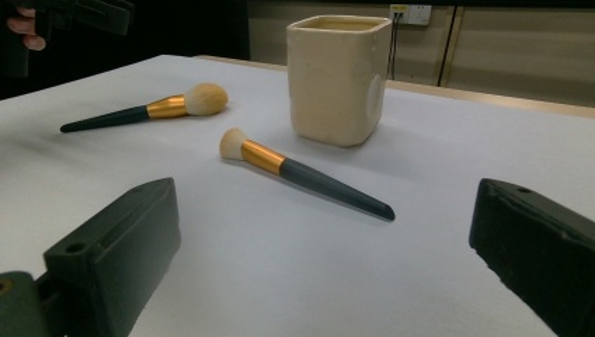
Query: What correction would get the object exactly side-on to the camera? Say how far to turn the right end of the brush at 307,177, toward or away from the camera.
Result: turn it 27° away from the camera
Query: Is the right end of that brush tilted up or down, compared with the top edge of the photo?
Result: down
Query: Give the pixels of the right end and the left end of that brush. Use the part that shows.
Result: 395,216 and 221,138
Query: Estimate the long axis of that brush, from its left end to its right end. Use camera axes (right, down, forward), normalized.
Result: x=0.82, y=0.36, z=-0.45
